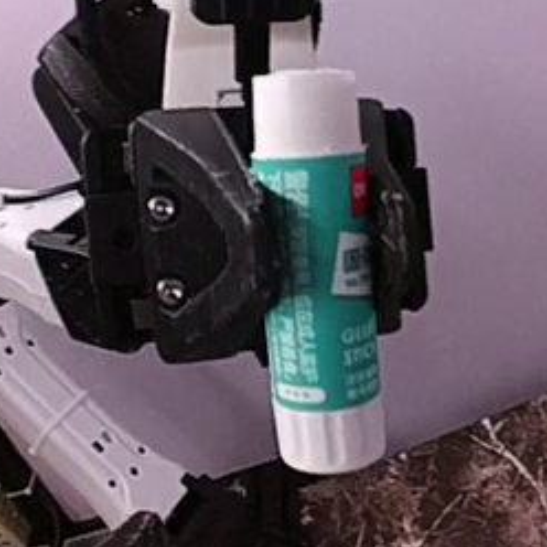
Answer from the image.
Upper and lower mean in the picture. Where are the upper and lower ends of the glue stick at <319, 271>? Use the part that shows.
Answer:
<304, 70> and <340, 472>
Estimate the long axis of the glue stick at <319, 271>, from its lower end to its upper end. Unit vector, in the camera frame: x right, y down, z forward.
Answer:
[-0.09, -0.98, -0.18]
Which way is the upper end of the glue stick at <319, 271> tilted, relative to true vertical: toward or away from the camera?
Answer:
away from the camera
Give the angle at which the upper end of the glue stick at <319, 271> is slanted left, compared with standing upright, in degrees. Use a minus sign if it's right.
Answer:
-20
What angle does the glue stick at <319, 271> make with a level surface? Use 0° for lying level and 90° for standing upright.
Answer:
67 degrees
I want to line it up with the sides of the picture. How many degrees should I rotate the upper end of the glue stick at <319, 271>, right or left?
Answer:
turn it right by 5 degrees
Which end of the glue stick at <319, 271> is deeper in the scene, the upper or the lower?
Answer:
the lower end
